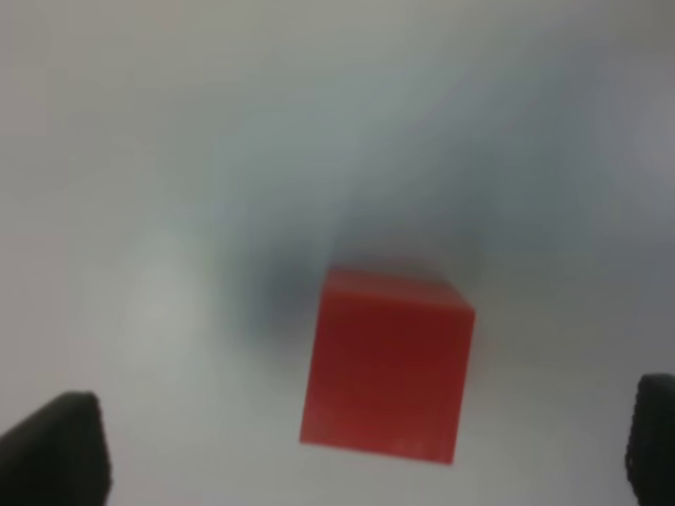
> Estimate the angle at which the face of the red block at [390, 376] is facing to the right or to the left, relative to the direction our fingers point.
0°.
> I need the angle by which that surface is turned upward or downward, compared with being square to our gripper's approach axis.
19° up.
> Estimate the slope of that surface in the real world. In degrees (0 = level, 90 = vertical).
1°.
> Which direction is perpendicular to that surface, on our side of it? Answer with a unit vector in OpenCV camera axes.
(0.00, 0.05, -1.00)
